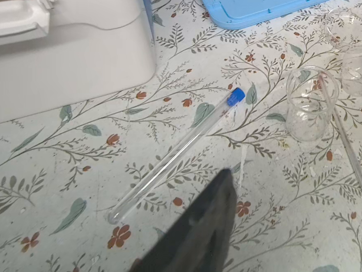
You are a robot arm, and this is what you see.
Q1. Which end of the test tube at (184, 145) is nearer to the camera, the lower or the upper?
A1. lower

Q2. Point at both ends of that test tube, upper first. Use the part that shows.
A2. (241, 89) and (108, 222)

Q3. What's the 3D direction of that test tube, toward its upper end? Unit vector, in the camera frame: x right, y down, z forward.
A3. (0.72, -0.68, 0.15)

